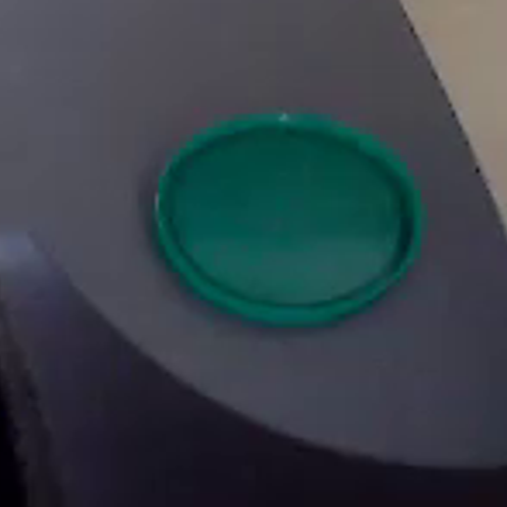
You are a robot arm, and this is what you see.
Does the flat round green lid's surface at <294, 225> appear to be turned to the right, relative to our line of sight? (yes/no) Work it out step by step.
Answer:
Normal (right, down, forward): (0.28, -0.58, -0.77)
Result: Yes
